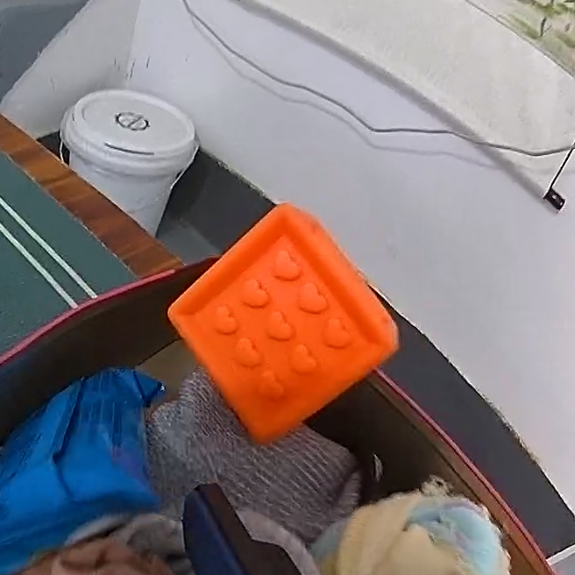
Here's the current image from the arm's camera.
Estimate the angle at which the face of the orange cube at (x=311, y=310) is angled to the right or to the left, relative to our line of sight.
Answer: 7 degrees to the left
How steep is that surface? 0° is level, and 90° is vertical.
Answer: 58 degrees
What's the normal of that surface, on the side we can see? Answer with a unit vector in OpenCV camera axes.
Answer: x=-0.17, y=0.03, z=-0.99
